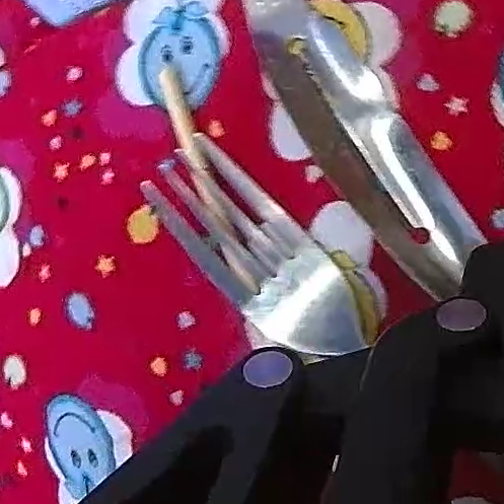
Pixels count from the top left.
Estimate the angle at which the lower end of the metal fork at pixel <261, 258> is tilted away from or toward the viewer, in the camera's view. toward by 16 deg
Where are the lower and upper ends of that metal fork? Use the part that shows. <354, 360> and <177, 149>
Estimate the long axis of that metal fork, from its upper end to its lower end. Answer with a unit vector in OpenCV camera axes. (0.62, 0.73, -0.29)
